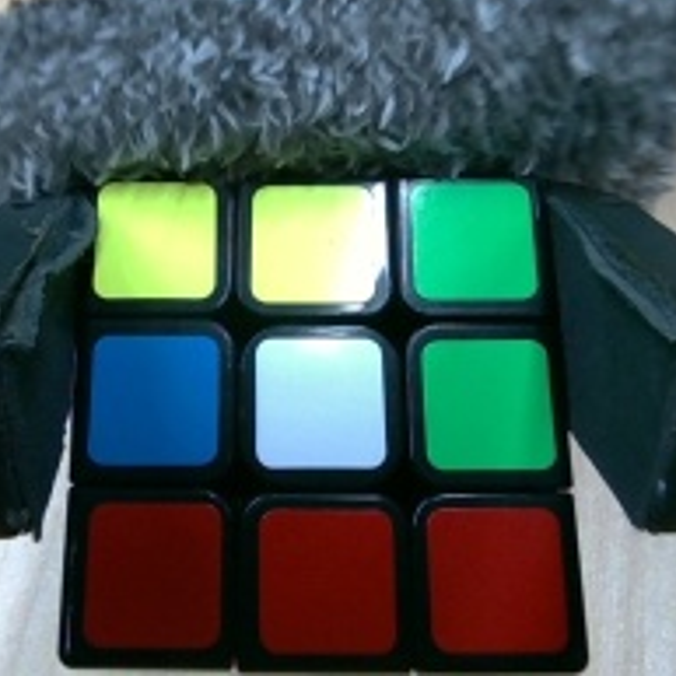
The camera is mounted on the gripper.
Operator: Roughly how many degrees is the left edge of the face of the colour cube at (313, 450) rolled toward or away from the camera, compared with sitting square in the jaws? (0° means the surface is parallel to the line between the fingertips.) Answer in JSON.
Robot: {"direction": "away", "degrees": 2}
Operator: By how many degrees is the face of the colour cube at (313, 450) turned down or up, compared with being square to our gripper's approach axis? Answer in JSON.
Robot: {"direction": "up", "degrees": 33}
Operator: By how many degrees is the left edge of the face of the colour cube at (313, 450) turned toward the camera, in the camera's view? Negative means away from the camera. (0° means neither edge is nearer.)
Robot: 2
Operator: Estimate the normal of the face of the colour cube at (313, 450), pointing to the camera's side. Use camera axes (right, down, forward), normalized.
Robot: x=0.07, y=-0.17, z=-0.98
